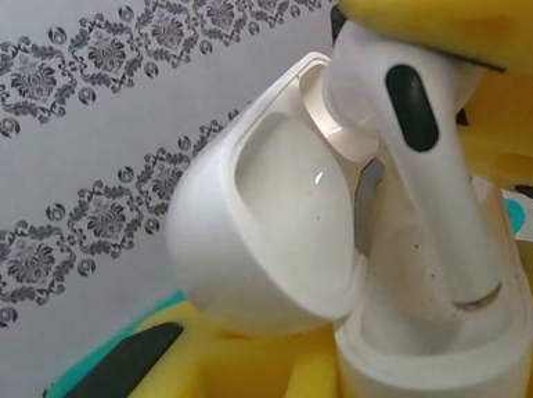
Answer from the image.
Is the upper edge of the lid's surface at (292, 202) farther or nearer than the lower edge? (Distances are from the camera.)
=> farther
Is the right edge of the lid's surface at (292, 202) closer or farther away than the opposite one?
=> farther away
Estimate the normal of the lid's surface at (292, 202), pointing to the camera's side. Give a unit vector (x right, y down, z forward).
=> [0.68, -0.49, -0.55]
